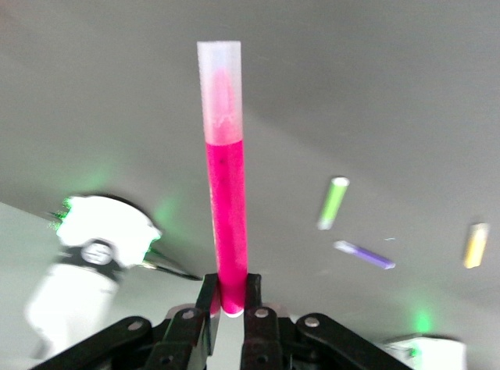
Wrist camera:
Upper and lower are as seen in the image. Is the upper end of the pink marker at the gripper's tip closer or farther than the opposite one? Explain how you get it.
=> Ends: upper <215, 42>; lower <236, 316>
Axis, lower to upper (right, down, forward): (-0.04, -0.91, -0.41)
Result: closer
